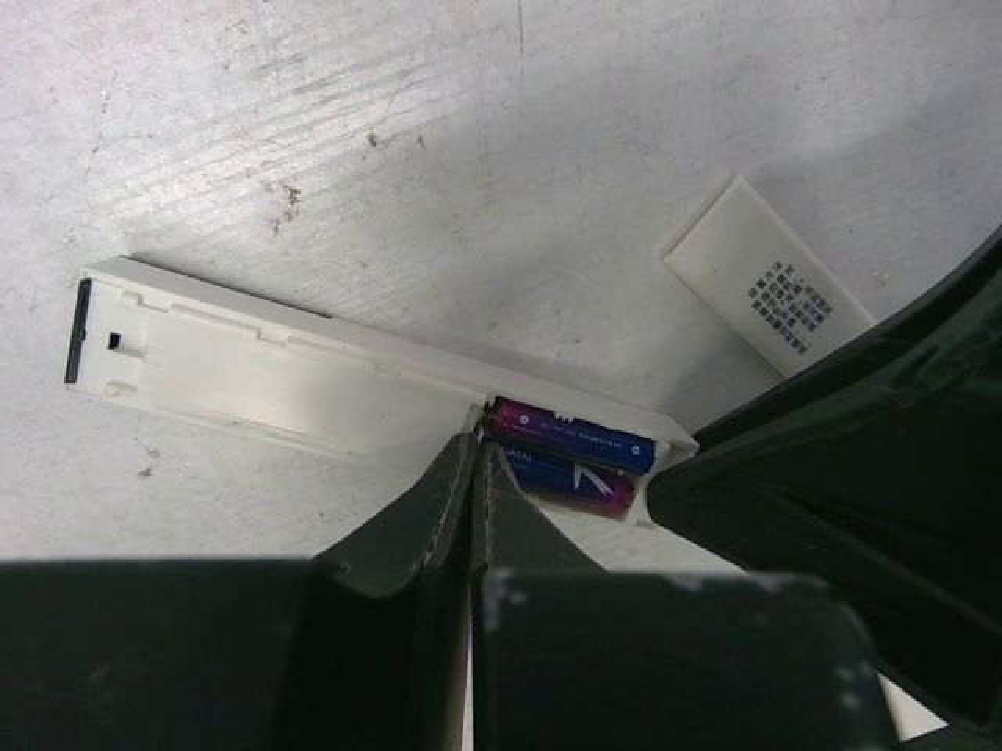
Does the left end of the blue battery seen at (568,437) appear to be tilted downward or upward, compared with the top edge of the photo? up
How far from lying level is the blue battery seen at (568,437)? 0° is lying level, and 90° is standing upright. 0°
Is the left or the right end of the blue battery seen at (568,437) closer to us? left
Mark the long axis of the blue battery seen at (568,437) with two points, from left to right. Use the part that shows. (484,414) and (654,460)
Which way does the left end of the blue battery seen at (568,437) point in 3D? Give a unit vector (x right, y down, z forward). x=-0.93, y=-0.27, z=-0.23
